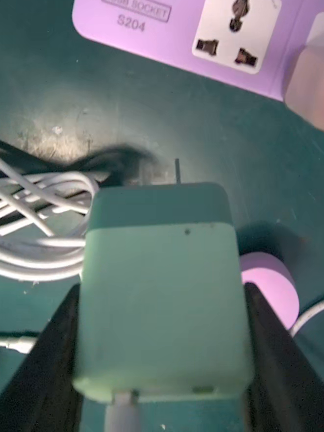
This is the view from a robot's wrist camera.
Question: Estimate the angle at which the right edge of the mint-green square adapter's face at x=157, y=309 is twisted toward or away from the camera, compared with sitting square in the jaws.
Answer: 0°

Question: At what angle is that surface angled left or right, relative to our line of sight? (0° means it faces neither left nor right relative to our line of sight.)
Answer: 0°

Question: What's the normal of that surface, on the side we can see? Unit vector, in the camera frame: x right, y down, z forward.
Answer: (0.01, -0.23, -0.97)

